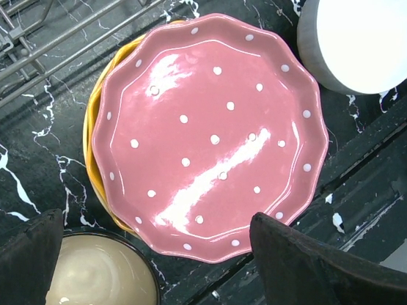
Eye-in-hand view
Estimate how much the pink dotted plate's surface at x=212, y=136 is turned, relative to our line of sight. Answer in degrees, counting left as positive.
-19
